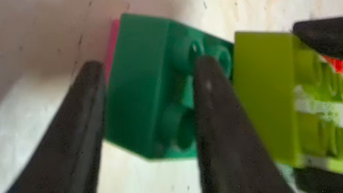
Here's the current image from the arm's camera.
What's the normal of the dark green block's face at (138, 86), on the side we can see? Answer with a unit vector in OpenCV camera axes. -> (-0.50, -0.03, -0.86)
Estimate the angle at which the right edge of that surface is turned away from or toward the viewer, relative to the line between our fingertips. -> Toward by 34 degrees
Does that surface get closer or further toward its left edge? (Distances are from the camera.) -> Further
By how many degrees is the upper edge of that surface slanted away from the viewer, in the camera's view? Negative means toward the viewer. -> 4
